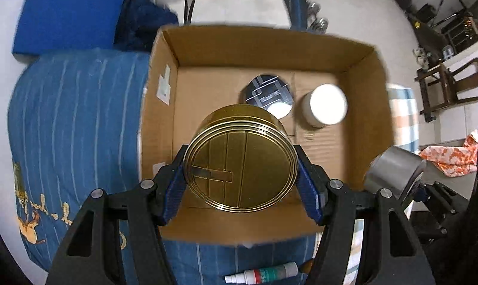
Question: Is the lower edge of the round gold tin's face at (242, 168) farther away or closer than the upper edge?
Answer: Farther away.

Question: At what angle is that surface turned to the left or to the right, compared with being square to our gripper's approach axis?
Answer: 0°.

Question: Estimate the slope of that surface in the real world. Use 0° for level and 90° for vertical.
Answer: 19°.

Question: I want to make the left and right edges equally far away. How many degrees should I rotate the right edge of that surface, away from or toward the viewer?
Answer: Turn it 1° toward the viewer.

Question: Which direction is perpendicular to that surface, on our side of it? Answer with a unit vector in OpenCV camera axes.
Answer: (0.00, 0.32, -0.95)

